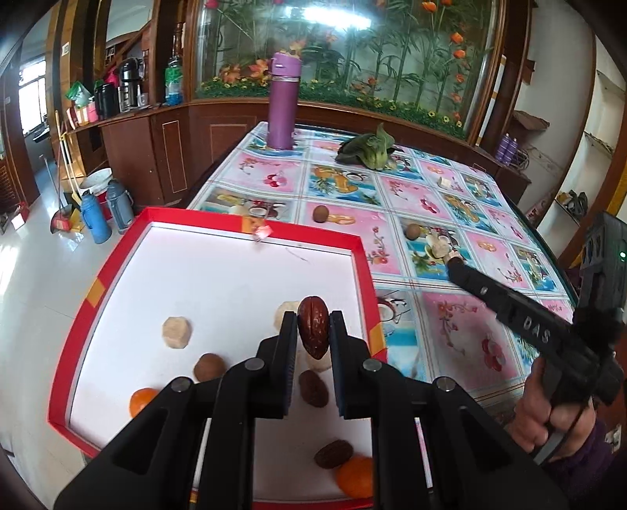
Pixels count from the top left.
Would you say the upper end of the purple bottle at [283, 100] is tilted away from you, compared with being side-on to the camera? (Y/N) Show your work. Ends: upper [287, 53]; lower [279, 149]
Axis, lower to upper (right, down, forward): (0.12, -0.68, -0.72)
Result: N
